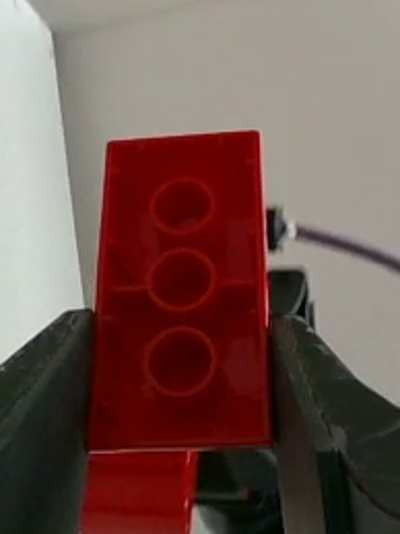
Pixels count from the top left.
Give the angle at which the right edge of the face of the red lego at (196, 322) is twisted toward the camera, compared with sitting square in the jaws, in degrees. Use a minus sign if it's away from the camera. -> 4
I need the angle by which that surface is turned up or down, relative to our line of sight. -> 22 degrees up.
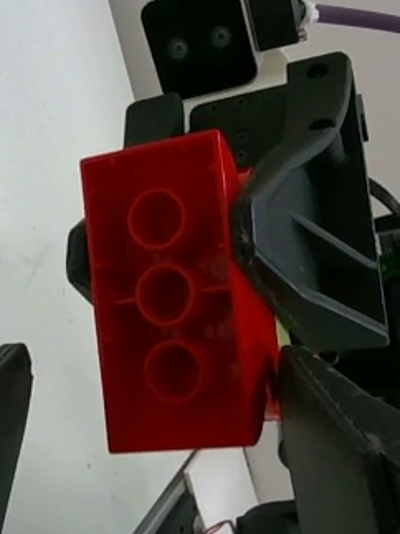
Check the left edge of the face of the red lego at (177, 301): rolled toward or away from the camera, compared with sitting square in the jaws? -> Away from the camera.
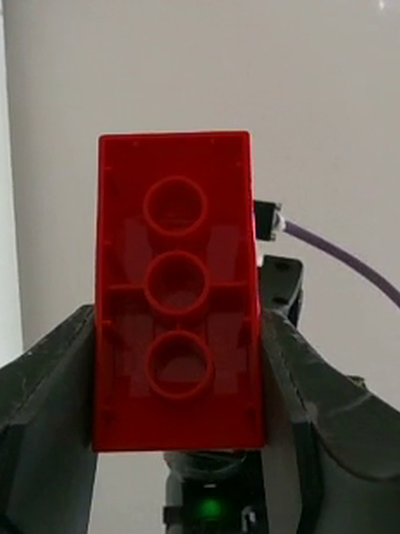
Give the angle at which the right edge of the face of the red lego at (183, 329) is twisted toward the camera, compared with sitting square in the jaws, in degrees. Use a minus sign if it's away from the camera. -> -1
